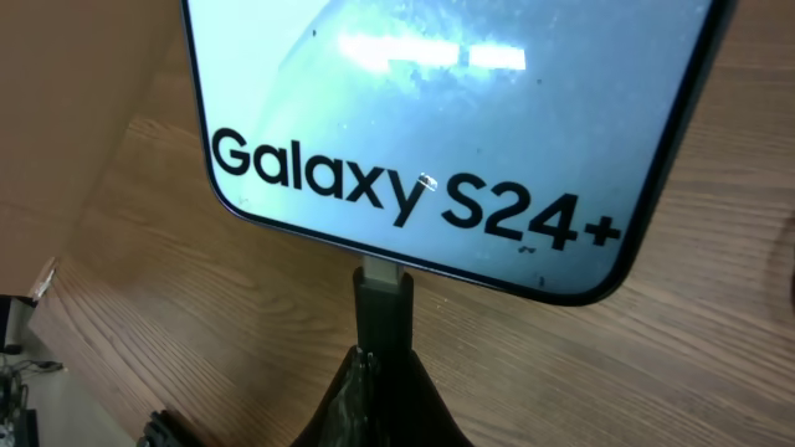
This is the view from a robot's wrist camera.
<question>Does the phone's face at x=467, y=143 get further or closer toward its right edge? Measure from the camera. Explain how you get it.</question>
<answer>Normal (right, down, forward): x=-0.33, y=0.37, z=-0.87
Result: Closer</answer>
